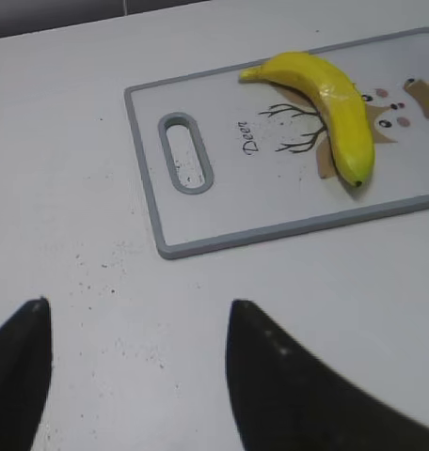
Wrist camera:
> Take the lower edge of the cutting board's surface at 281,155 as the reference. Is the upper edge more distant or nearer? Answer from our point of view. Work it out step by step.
Normal (right, down, forward): x=0.02, y=-0.55, z=-0.83
Result: more distant
